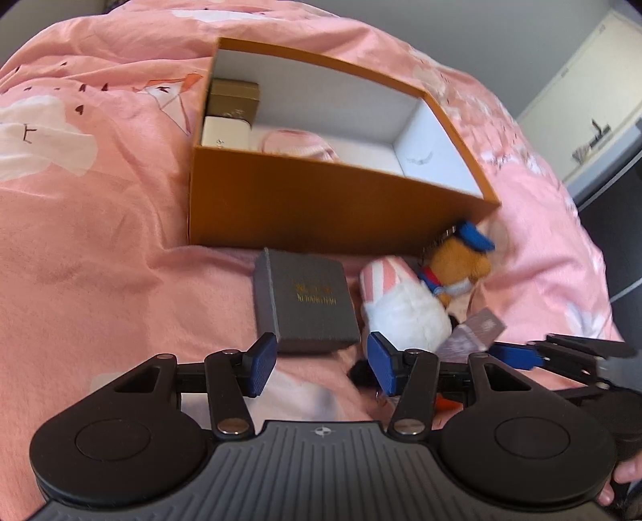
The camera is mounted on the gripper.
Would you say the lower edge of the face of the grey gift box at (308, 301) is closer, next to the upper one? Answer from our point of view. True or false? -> true
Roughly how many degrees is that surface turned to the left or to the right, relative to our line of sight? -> 34° right
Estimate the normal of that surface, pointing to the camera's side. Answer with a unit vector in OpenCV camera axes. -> (0.53, -0.52, -0.67)
